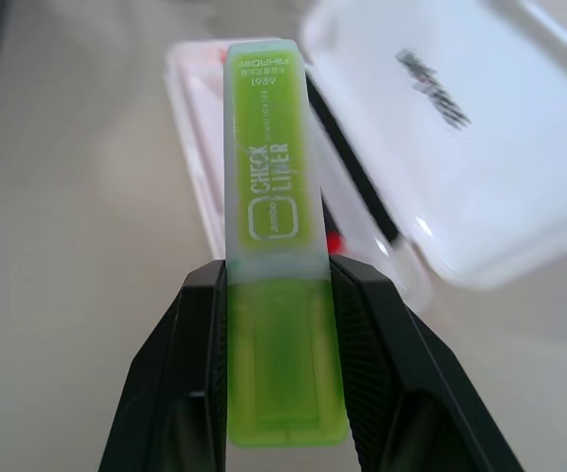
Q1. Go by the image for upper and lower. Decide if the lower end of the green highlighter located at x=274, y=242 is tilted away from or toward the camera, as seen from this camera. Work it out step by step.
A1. Ends: lower x=288, y=446; upper x=259, y=41
Axis, upper to lower (right, down, forward): x=0.07, y=0.93, z=-0.35
Result: Toward

